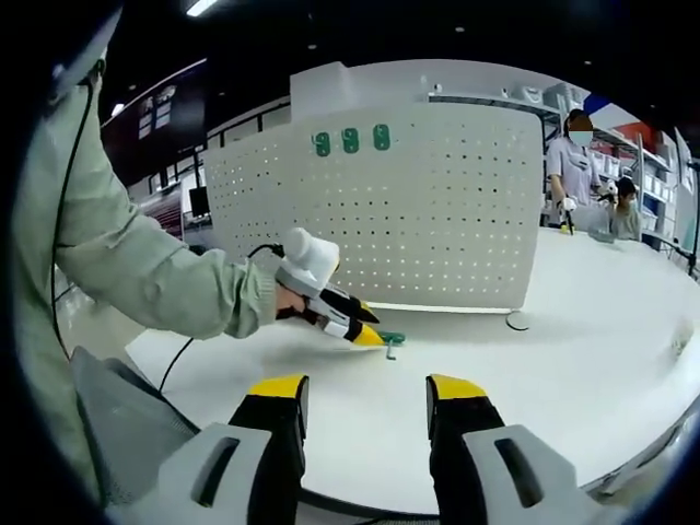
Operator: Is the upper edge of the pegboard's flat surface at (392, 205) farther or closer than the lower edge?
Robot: Closer.
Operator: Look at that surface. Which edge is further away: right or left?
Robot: The left edge.
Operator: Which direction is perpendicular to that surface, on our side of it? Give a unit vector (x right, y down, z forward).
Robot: [-0.32, 0.39, -0.87]
